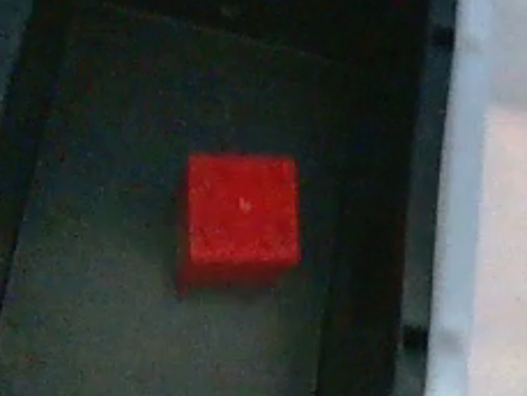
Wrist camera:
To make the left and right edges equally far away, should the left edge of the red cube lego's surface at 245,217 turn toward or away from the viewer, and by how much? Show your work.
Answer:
Normal (right, down, forward): x=0.14, y=-0.28, z=-0.95
Result: Turn it 7° away from the viewer.
